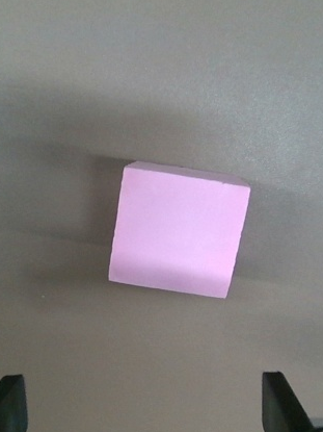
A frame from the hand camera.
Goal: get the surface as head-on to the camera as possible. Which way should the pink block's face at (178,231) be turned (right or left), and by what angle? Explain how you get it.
Normal (right, down, forward): x=-0.05, y=0.17, z=-0.98
Result: Turn it right by 1°
